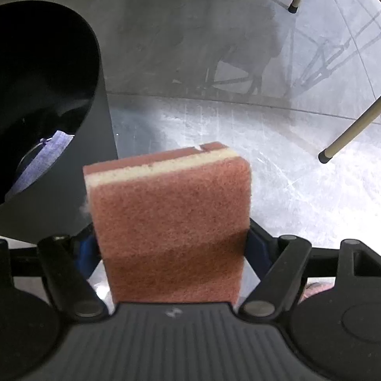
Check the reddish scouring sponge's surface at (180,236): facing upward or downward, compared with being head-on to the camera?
Downward.
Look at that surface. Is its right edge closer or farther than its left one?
Farther.
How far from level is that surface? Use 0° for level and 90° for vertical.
39°.
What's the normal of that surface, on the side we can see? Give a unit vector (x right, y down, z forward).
[0.30, 0.36, -0.88]
